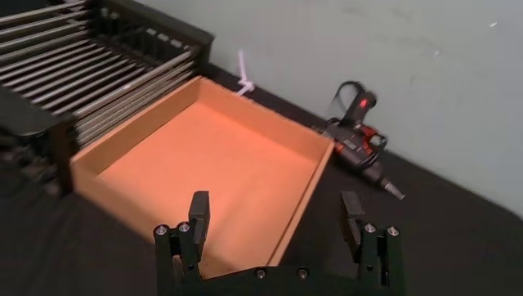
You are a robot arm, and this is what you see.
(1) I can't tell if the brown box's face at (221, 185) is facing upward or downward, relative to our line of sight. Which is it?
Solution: Up.
